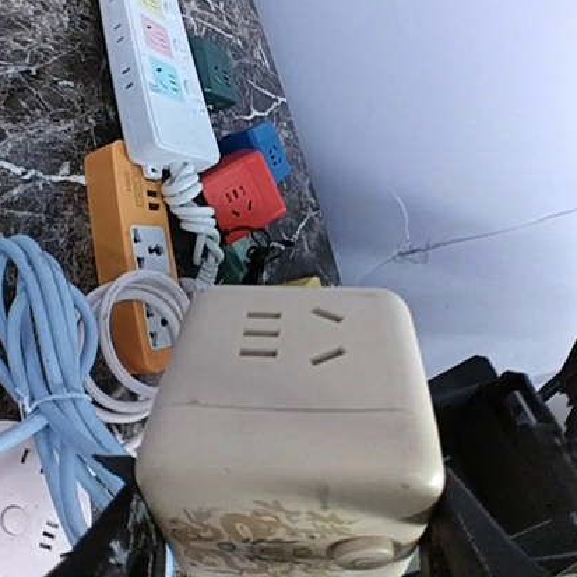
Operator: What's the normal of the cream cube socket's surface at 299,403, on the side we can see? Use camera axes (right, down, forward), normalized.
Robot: (0.00, -0.81, -0.59)
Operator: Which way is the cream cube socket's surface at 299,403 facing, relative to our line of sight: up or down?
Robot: Up.
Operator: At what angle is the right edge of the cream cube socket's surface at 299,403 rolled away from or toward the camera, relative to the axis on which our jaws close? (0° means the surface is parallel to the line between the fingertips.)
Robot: 1° away.
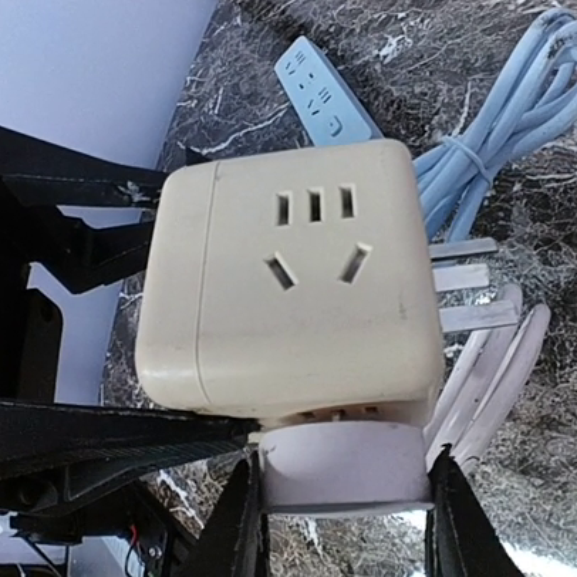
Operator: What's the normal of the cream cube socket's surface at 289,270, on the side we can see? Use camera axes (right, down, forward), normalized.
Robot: (-0.20, -0.46, -0.86)
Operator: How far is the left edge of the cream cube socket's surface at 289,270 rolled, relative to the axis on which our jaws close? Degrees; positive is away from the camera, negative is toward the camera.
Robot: 4
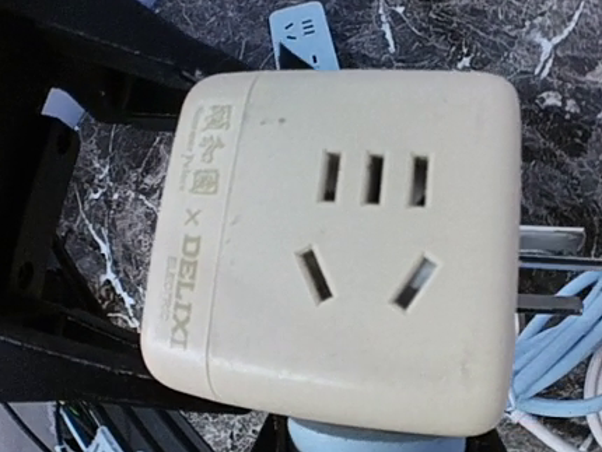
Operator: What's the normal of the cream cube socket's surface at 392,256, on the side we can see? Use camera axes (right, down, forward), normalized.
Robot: (-0.32, -0.21, -0.93)
